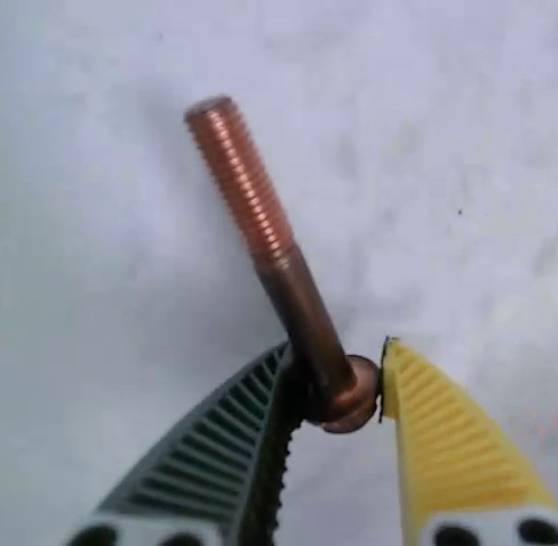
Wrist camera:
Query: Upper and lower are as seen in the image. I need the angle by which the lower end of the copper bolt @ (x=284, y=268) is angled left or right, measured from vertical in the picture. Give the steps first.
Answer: Ends: lower (x=362, y=426); upper (x=201, y=101)
Result: right by 26°
